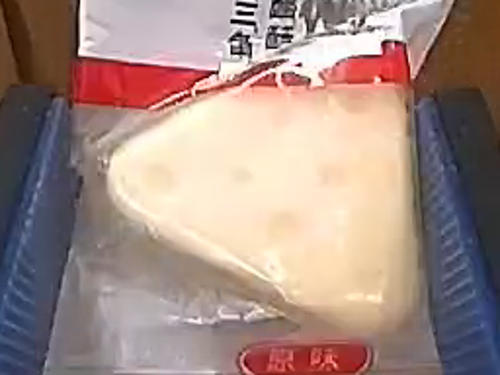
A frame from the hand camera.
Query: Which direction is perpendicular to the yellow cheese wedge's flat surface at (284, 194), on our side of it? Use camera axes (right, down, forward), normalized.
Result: [-0.01, -0.32, -0.95]
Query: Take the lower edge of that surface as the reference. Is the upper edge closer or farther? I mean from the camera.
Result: farther
